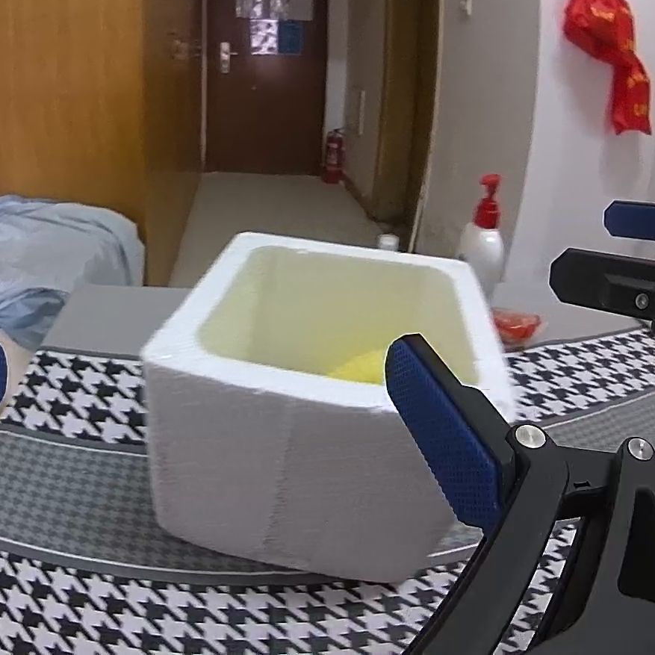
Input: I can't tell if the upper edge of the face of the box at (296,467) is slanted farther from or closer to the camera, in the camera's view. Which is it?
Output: Closer to the camera
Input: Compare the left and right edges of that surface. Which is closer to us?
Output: The right edge
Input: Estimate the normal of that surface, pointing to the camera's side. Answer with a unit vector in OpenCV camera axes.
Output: (-0.13, 0.52, -0.84)
